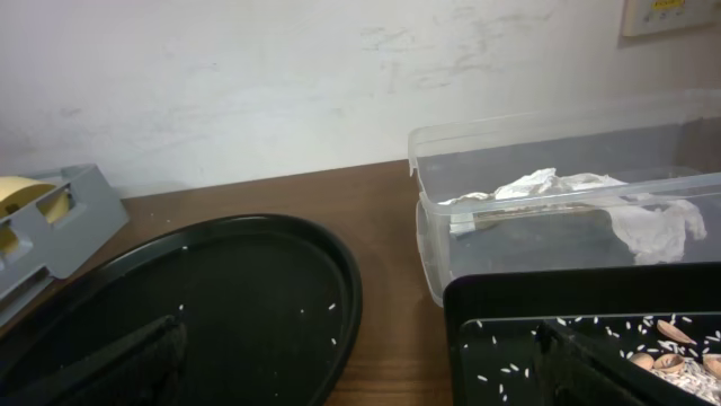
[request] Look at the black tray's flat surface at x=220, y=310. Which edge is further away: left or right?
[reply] left
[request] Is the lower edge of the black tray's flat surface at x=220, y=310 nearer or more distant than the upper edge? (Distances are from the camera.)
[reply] nearer
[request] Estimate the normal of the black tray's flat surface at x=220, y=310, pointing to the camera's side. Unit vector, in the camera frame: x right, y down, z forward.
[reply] (-0.18, -0.85, -0.49)
